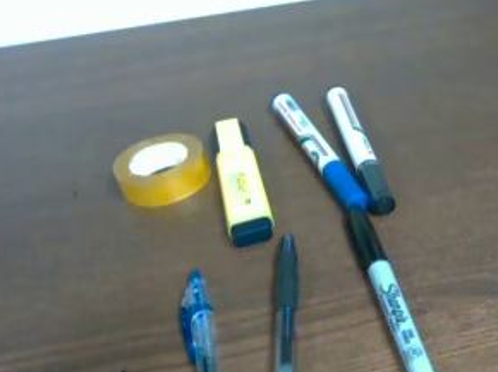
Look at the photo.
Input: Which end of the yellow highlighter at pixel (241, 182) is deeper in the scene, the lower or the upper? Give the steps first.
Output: Ends: upper (227, 119); lower (254, 244)
Axis, lower to upper (right, down, forward): (-0.13, -0.63, 0.77)
Result: upper
